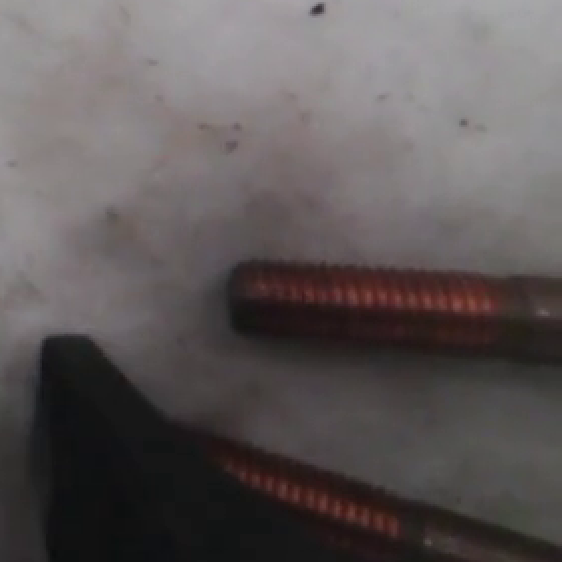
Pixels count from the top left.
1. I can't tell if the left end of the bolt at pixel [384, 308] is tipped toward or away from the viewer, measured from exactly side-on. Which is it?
toward the viewer
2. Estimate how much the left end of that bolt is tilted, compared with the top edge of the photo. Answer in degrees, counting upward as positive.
5
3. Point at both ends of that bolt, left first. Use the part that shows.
[228, 295] and [561, 322]
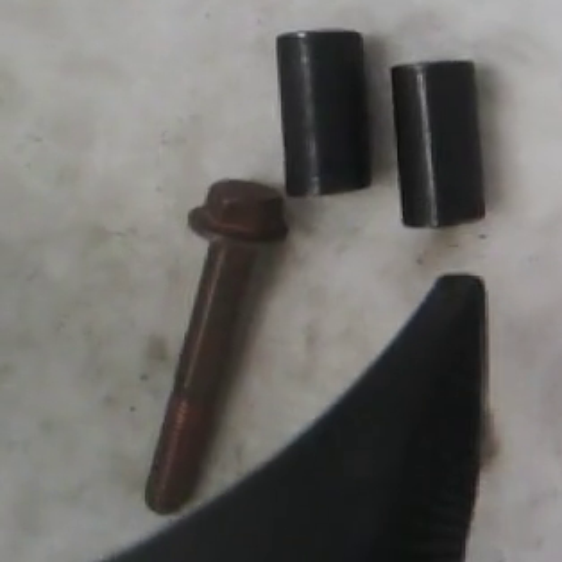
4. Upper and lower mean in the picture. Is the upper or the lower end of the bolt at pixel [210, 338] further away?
the lower end
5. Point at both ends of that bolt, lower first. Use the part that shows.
[167, 513] and [250, 182]
